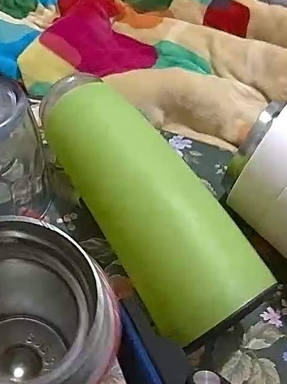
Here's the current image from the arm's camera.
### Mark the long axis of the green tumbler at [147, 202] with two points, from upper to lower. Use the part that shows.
[55, 84] and [228, 327]

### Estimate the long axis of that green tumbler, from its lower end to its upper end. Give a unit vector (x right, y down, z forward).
(-0.54, -0.73, 0.43)

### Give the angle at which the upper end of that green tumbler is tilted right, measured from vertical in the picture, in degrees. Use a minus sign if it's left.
-35

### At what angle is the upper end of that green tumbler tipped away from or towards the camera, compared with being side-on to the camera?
away by 28 degrees

